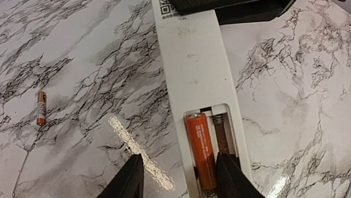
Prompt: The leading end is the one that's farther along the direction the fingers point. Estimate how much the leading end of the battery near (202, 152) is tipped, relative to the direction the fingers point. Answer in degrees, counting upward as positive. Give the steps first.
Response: Ends: upper (194, 113); lower (210, 191)
Axis, lower to upper (right, down, forward): (-0.20, -0.98, -0.05)
Fingers: (0.01, -0.58, 0.82)
Result: 58

